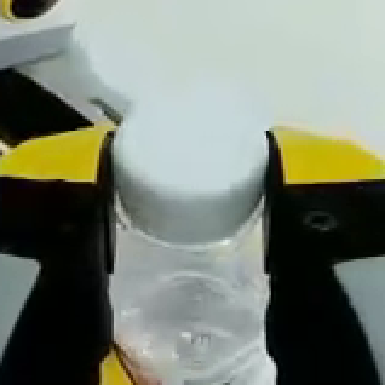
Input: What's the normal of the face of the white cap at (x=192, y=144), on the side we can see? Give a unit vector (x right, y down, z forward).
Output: [0.09, -0.32, -0.94]
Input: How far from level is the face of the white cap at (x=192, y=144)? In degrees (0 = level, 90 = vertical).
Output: 19°
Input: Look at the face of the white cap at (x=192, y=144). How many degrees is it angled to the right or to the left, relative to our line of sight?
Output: 6° right
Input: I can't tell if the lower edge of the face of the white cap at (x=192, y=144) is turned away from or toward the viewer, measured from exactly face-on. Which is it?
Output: Toward
